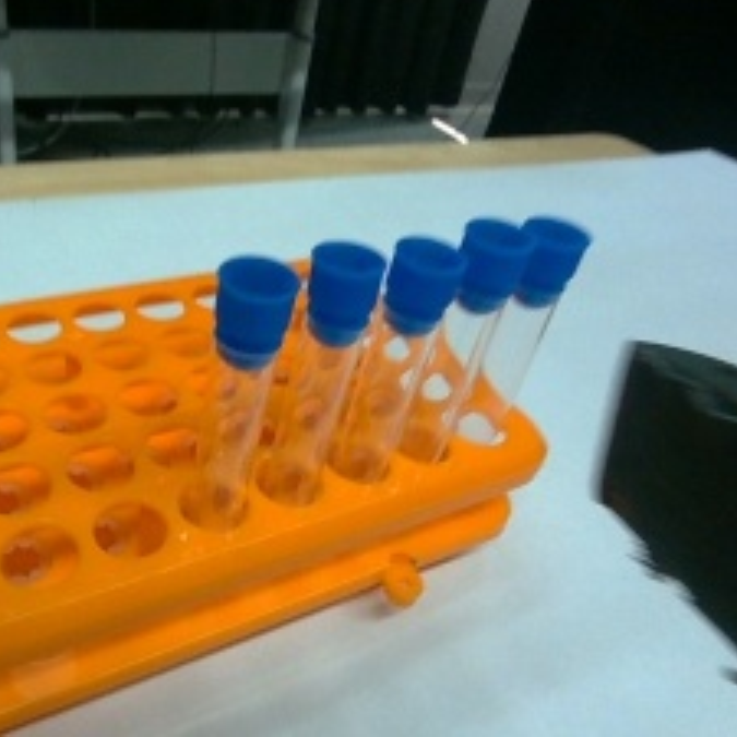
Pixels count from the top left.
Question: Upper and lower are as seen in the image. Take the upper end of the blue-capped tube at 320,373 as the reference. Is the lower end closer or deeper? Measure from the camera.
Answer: deeper

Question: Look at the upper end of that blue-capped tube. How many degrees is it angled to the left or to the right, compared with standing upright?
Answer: 1° right

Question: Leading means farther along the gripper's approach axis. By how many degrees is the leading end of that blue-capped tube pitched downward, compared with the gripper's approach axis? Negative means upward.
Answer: 67

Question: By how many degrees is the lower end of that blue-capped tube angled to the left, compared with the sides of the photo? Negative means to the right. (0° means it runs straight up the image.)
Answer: 16

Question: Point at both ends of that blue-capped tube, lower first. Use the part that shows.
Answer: 282,502 and 358,244

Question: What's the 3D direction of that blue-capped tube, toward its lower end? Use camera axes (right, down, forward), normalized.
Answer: [-0.25, 0.73, 0.63]

